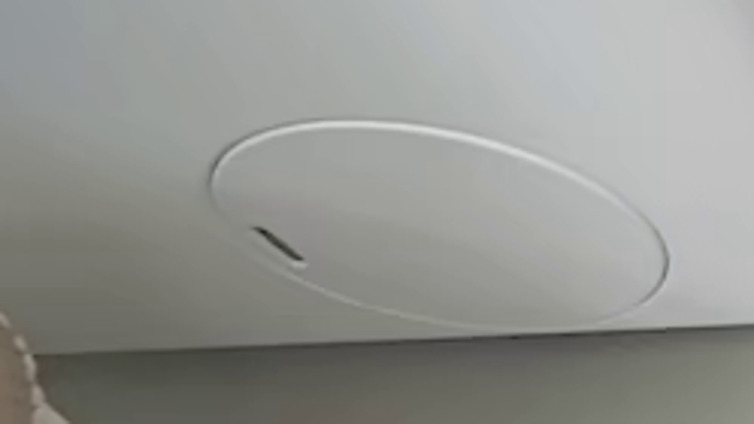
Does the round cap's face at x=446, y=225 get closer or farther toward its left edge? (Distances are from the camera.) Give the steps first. Normal (right, down, forward): [-0.25, 0.86, -0.44]
Result: farther
